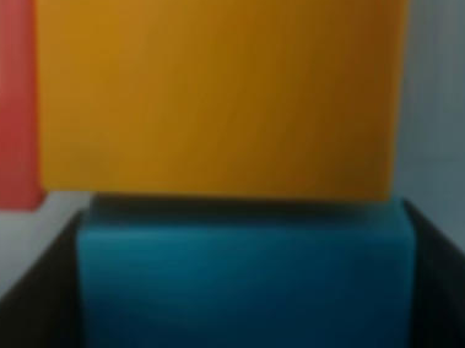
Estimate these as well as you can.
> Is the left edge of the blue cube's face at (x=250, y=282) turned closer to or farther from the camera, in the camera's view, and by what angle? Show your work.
Normal (right, down, forward): [0.03, 0.41, -0.91]
Result: Closer to the camera by 3 degrees
